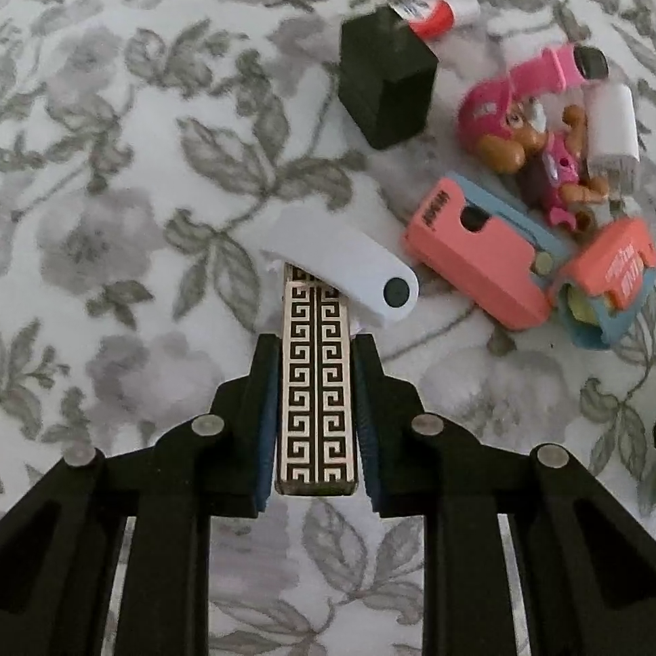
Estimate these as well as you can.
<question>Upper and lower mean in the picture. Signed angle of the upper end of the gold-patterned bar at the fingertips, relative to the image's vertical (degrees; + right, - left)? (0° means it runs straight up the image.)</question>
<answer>1</answer>
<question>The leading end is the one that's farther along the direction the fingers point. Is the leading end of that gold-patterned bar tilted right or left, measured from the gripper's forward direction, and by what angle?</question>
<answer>1° right.</answer>
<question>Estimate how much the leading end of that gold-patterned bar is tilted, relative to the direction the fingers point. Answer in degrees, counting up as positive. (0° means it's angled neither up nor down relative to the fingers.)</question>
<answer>23</answer>
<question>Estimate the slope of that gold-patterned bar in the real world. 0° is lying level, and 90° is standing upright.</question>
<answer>35°.</answer>
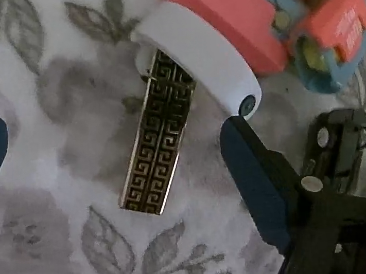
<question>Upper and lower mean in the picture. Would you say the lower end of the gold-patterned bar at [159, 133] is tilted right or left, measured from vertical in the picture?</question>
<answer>Left.</answer>
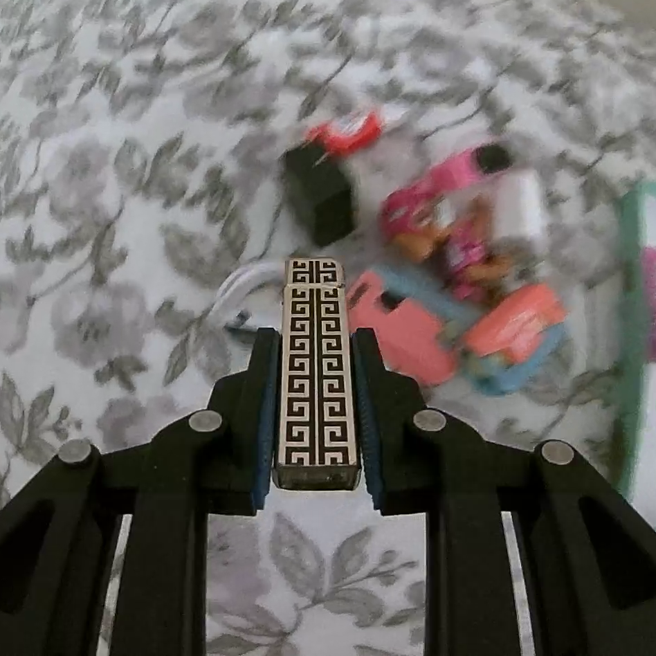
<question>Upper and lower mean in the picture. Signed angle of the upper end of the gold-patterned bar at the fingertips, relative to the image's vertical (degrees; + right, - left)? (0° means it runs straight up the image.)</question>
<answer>-1</answer>
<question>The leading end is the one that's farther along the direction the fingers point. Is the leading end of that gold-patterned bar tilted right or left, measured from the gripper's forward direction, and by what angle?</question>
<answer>0°.</answer>
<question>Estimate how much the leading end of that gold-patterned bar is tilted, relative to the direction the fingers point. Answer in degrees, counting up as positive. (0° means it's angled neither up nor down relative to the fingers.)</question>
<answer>16</answer>
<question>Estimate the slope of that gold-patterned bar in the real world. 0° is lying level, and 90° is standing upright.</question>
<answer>33°.</answer>
